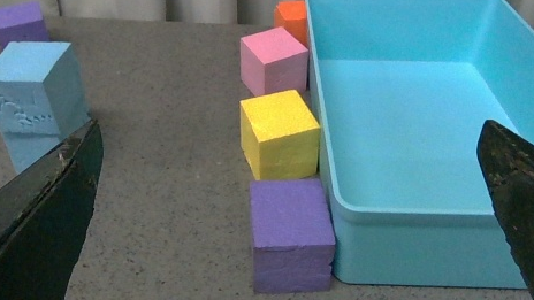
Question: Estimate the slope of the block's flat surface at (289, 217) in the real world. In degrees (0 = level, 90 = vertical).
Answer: 0 degrees

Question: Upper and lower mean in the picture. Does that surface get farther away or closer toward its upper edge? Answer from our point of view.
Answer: farther away

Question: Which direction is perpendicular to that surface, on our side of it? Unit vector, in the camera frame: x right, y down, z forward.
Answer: (0.02, -0.70, -0.72)

